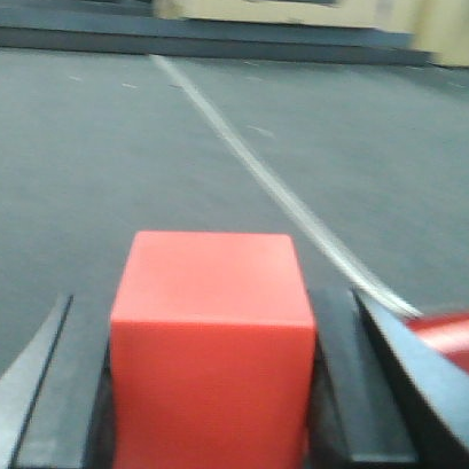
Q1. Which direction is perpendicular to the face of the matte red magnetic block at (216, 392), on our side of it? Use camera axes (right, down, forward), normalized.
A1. [0.03, 0.42, -0.91]

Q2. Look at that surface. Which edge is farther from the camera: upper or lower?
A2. The lower edge

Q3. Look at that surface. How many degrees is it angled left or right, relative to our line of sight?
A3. 0 deg

